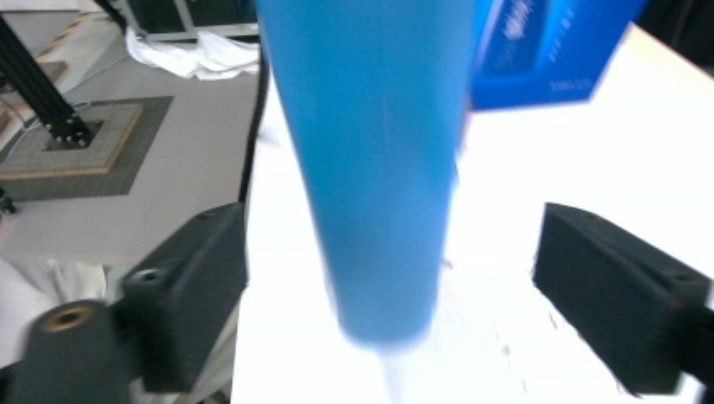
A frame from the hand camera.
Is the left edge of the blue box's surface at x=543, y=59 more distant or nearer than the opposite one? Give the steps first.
Normal (right, down, forward): (0.10, 0.76, -0.64)
Result: Nearer.
